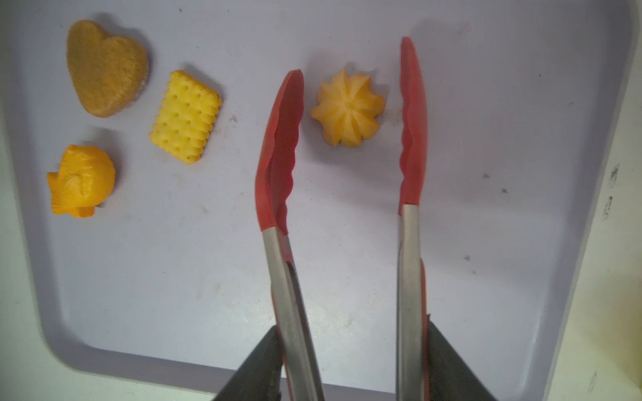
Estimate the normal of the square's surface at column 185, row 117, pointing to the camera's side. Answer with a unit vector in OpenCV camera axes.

[-0.02, 0.15, -0.99]

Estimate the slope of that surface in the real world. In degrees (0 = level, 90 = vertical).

6°

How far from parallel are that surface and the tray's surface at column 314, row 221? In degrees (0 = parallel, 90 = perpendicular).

6°

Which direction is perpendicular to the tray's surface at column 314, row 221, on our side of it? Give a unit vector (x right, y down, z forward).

[-0.13, 0.13, -0.98]

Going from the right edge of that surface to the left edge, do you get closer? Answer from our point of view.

no

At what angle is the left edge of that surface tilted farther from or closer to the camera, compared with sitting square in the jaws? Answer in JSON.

{"direction": "farther", "degrees": 5}

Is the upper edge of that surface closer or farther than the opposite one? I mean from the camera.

closer

